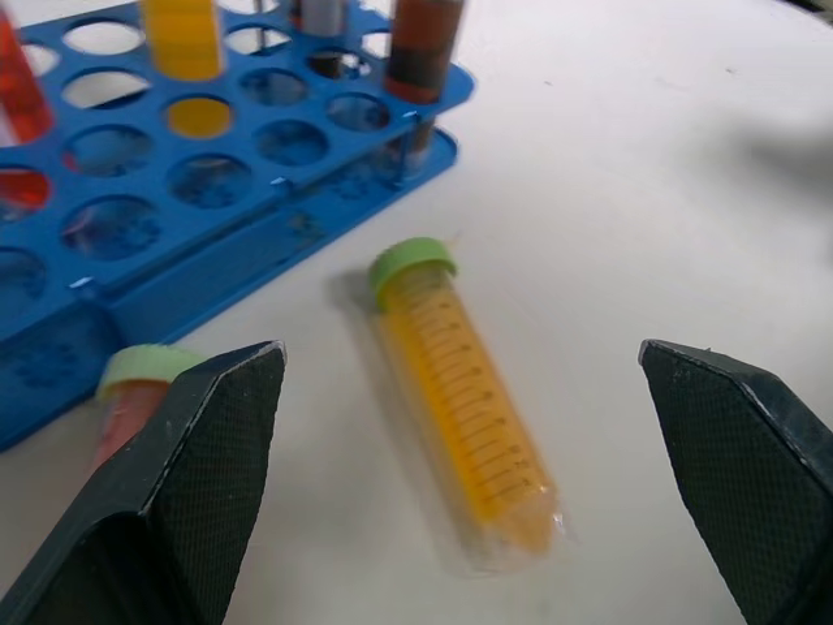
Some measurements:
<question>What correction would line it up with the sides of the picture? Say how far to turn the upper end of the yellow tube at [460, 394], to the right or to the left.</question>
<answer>Turn it 23° right</answer>
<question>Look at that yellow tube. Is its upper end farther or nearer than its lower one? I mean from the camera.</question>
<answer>Farther</answer>
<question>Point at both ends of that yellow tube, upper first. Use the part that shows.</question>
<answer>[397, 244] and [529, 560]</answer>
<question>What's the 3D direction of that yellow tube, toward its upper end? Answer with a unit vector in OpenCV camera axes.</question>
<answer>[-0.33, -0.81, 0.48]</answer>
